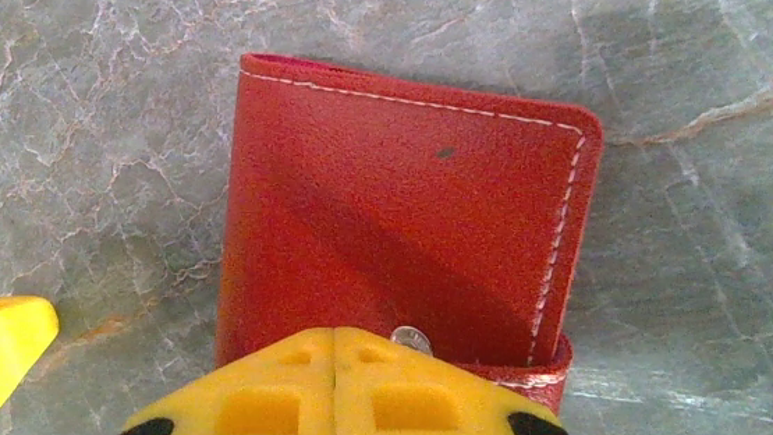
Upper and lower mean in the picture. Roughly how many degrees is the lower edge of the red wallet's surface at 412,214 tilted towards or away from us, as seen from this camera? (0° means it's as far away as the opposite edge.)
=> 12 deg away from us.
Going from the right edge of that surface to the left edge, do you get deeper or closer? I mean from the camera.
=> Deeper.
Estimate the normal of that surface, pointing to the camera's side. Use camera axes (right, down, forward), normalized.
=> [-0.24, 0.22, -0.95]
